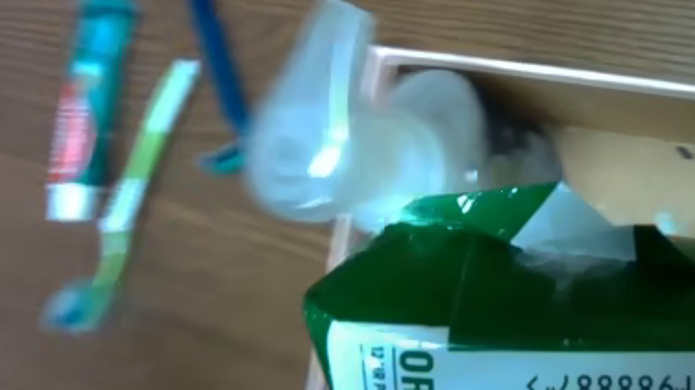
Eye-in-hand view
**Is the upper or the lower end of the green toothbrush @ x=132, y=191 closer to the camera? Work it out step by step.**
Ends: upper x=182, y=55; lower x=80, y=333
Axis, lower to upper (right, down, forward): x=0.37, y=-0.91, z=-0.17
Result: Upper

